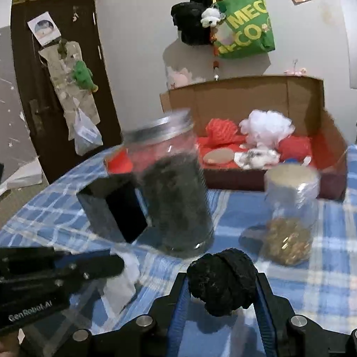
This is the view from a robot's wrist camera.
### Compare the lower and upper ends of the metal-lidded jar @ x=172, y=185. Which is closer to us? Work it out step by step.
Ends: lower x=193, y=256; upper x=155, y=114
Axis, upper to lower (right, down, forward): (0.22, 0.89, 0.40)
Result: The upper end.

